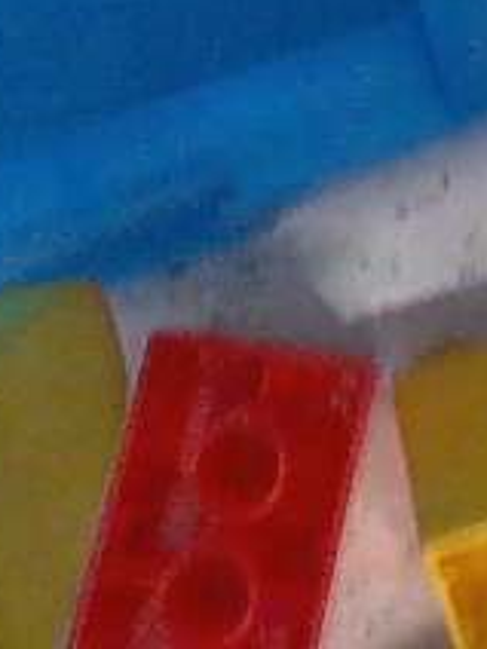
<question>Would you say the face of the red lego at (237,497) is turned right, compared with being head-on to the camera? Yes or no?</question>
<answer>no</answer>
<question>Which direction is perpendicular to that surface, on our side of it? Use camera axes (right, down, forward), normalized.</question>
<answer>x=-0.18, y=0.03, z=-0.98</answer>
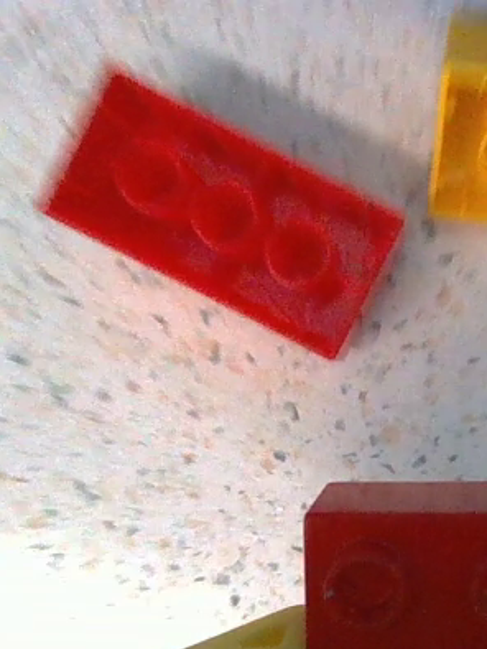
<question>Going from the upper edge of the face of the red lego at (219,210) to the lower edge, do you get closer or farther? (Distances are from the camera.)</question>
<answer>closer</answer>
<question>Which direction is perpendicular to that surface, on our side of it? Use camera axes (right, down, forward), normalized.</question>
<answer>x=-0.23, y=-0.08, z=-0.97</answer>
